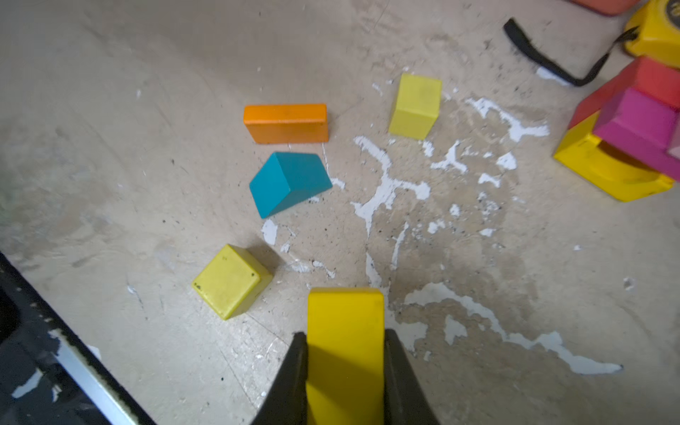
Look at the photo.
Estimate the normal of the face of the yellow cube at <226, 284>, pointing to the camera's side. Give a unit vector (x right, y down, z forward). [0.03, -0.26, -0.97]
